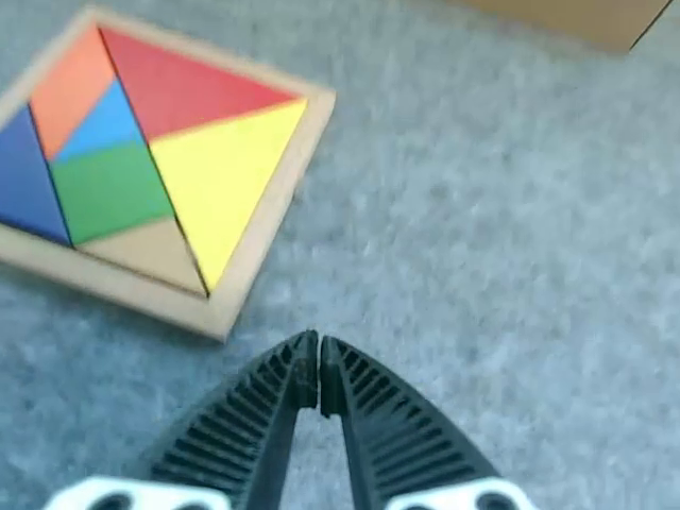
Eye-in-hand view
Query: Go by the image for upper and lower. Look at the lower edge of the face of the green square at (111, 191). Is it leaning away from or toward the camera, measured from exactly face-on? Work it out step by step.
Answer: Normal (right, down, forward): [0.13, -0.43, -0.89]
Result: toward the camera
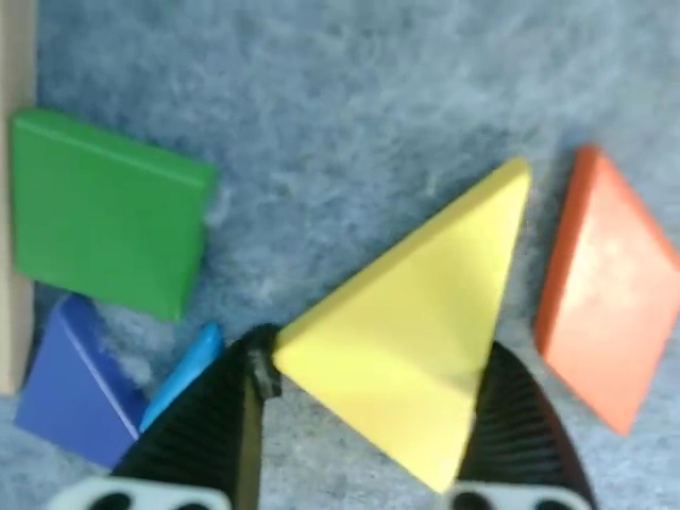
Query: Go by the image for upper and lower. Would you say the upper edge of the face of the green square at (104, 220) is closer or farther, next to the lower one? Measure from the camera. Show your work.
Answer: Normal (right, down, forward): [-0.11, 0.49, -0.87]
Result: closer
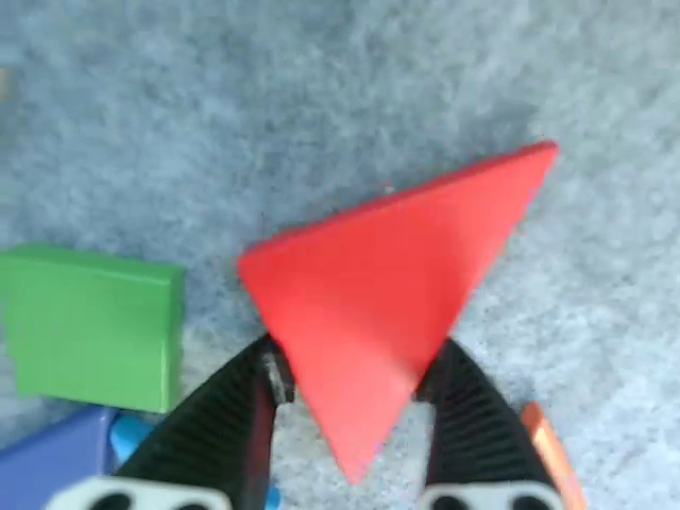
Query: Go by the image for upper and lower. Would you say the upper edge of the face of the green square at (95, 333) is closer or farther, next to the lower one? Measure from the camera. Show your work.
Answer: Normal (right, down, forward): [-0.03, 0.36, -0.93]
Result: closer
